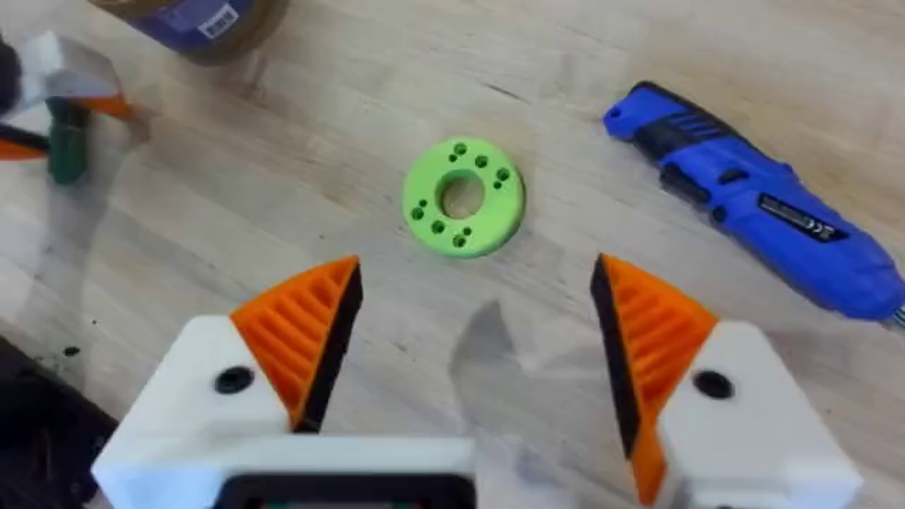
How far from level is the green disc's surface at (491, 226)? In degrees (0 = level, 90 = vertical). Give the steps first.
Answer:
Normal (right, down, forward): x=-0.23, y=-0.15, z=-0.96
Up: x=-0.23, y=-0.16, z=-0.96
Result: 1 degree
